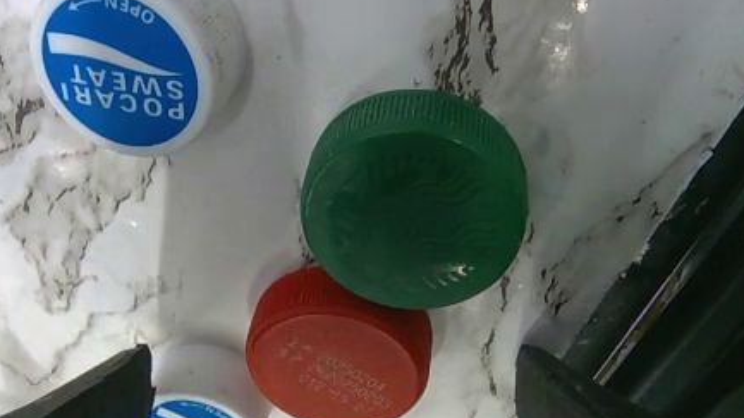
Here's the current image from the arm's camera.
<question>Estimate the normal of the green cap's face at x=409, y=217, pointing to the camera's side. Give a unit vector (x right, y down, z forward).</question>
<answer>[-0.13, 0.56, -0.82]</answer>
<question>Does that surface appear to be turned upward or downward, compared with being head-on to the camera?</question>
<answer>Down.</answer>
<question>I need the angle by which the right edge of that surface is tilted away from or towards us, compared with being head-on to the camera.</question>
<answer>6 degrees towards.</answer>
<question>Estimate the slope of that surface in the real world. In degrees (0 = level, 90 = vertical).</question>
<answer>1 degree.</answer>
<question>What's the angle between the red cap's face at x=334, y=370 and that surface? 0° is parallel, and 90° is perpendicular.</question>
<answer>2 degrees.</answer>
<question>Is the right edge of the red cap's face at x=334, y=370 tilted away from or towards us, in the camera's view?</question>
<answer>Towards.</answer>
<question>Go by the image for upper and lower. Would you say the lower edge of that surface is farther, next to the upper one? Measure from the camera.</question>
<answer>Yes.</answer>
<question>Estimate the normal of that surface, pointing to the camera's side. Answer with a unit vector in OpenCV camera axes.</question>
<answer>[-0.11, 0.54, -0.83]</answer>
